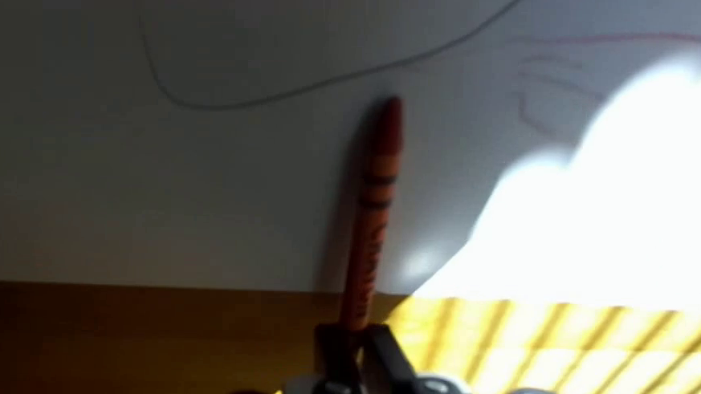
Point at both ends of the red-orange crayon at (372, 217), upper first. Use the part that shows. (396, 97) and (350, 330)
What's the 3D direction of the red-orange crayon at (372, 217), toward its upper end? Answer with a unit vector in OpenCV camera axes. (0.11, -0.79, -0.60)
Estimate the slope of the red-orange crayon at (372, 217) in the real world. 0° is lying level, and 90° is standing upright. 6 degrees.
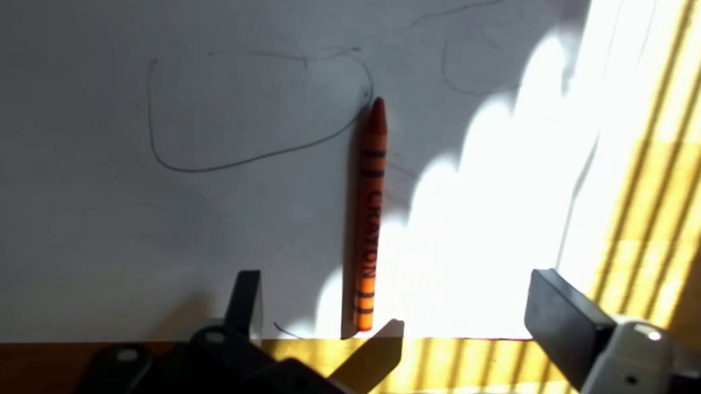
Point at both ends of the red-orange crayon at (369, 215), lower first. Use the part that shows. (361, 331) and (377, 97)
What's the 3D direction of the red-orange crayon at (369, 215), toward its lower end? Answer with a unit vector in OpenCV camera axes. (-0.04, 0.94, 0.33)
